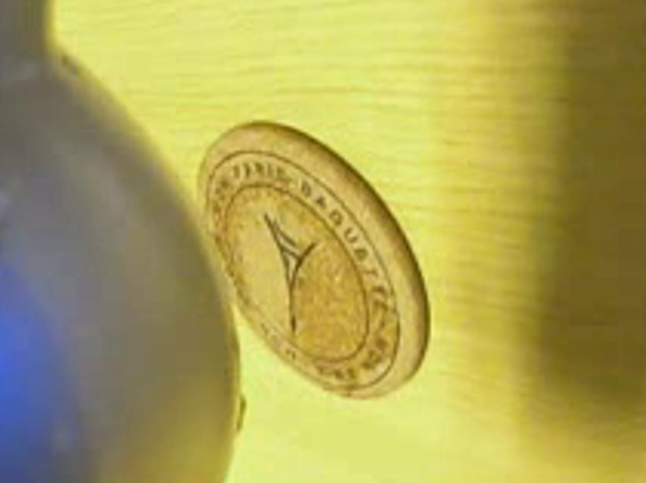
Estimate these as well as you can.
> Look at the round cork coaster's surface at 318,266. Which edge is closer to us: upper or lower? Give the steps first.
Normal (right, down, forward): [-0.65, 0.48, -0.59]
Result: The upper edge
